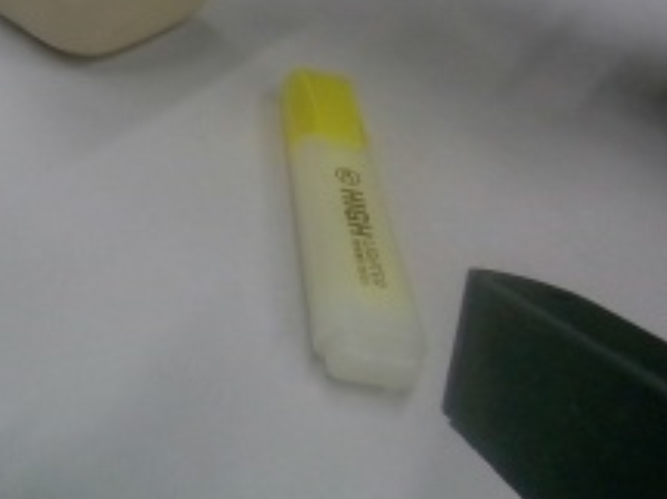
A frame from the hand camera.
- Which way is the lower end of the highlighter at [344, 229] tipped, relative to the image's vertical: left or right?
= right
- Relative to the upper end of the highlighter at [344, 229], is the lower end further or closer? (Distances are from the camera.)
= closer
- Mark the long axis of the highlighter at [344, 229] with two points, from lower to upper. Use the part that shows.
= [376, 395] and [311, 65]
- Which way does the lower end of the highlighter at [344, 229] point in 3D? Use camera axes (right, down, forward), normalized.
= [0.12, 0.72, -0.69]
